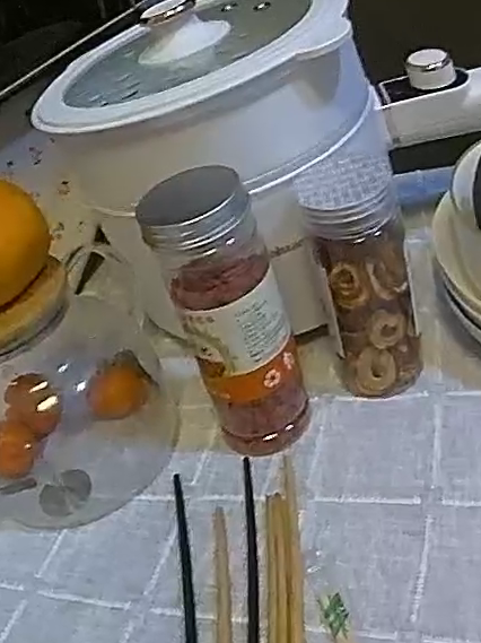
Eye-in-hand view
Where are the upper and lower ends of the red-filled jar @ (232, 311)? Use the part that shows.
(179, 173) and (273, 453)

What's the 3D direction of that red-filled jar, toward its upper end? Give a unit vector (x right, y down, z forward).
(-0.28, -0.82, -0.50)

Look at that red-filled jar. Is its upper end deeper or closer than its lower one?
closer

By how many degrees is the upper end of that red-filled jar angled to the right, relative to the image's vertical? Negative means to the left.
-18

